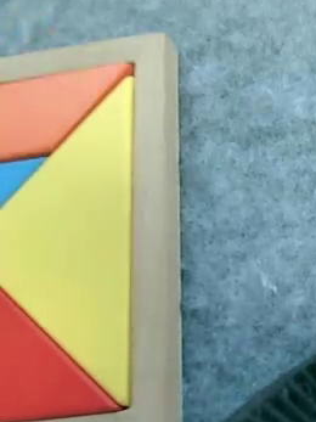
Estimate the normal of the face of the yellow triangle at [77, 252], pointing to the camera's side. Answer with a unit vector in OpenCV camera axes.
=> [-0.45, -0.30, -0.84]
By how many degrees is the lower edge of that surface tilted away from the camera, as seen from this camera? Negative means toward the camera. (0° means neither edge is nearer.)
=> -16
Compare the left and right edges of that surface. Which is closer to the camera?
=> The right edge.
